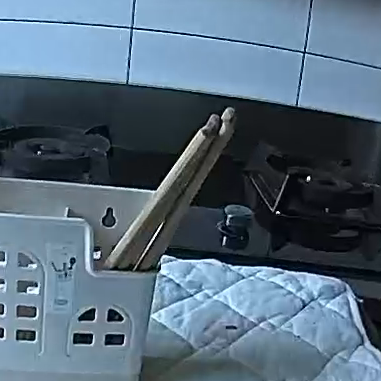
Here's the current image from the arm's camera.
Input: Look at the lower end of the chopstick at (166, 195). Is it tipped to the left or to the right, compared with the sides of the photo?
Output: To the left
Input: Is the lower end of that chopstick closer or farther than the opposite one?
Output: Farther
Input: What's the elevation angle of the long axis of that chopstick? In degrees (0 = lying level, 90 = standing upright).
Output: 59 degrees
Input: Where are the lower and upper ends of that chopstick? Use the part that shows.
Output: (113, 273) and (218, 116)
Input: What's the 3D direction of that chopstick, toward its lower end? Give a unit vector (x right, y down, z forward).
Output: [-0.46, 0.65, 0.61]
